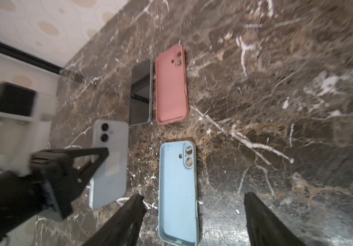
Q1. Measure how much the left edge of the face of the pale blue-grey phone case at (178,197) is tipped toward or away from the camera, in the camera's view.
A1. away by 36°

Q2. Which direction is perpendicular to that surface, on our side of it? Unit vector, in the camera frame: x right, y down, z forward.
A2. (-0.60, -0.18, -0.78)

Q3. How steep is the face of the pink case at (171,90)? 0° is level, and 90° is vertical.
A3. 1°

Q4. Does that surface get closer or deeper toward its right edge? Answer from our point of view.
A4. closer

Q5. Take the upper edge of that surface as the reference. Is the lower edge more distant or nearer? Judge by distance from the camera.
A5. nearer

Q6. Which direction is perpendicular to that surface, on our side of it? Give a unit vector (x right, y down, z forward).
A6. (-0.60, -0.17, -0.79)

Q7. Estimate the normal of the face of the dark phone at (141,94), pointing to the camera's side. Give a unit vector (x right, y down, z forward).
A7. (-0.60, -0.16, -0.78)

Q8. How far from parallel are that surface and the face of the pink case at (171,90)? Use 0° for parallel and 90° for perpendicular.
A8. 1°

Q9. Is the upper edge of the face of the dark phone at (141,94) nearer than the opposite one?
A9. no

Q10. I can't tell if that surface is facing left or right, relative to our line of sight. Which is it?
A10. left

